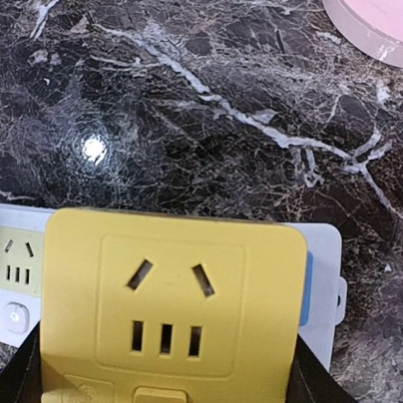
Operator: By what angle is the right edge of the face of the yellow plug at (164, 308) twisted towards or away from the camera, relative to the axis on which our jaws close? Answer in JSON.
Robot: {"direction": "towards", "degrees": 3}
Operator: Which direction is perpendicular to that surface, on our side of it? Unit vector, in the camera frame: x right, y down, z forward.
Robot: x=0.02, y=-0.04, z=-1.00
